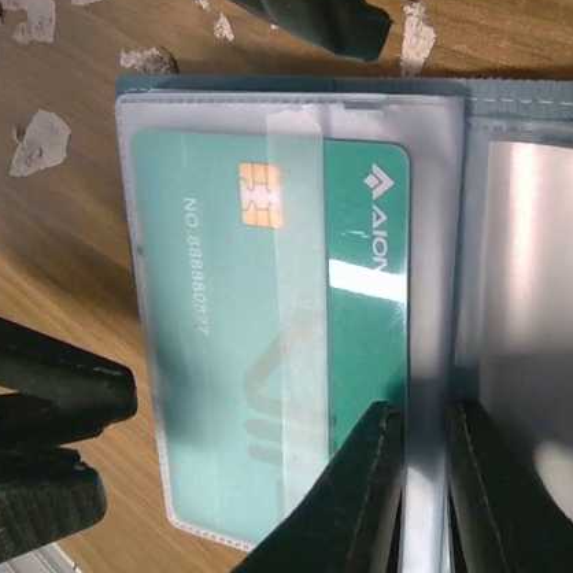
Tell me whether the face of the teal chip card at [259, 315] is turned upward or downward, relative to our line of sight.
Down.
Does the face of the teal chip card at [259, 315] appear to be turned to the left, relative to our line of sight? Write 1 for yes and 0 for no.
1
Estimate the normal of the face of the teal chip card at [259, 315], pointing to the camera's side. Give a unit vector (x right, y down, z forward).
x=-0.62, y=0.29, z=-0.73
